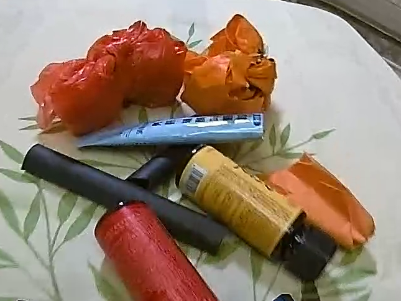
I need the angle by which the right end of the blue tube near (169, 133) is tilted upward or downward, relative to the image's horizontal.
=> Up by 4°
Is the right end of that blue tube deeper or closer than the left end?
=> Closer
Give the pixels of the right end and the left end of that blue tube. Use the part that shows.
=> (264, 127) and (74, 142)
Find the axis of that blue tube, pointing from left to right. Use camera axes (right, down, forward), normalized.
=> (0.99, -0.06, -0.16)
